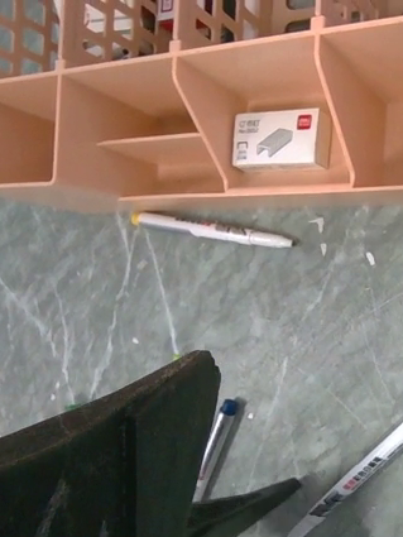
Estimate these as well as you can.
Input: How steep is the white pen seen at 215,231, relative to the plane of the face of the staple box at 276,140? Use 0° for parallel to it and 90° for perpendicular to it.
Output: 1°.
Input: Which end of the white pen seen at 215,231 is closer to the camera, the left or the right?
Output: Right.
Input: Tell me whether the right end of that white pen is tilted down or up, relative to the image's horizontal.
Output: Down.
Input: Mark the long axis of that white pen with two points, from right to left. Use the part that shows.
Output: 292,244 and 131,217
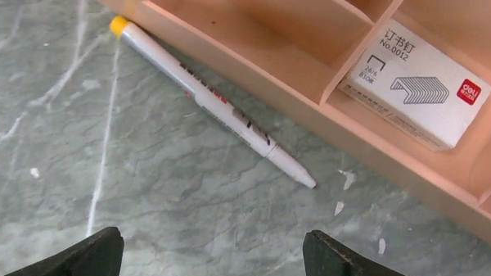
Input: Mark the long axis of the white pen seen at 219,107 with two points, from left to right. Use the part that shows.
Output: 113,18 and 313,187
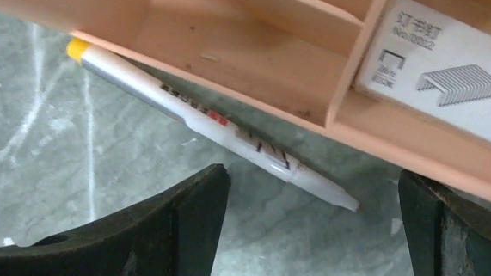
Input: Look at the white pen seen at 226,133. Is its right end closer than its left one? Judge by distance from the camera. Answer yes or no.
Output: Yes.
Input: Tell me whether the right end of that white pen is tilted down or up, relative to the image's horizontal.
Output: Down.
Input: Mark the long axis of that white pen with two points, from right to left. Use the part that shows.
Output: 357,209 and 69,43
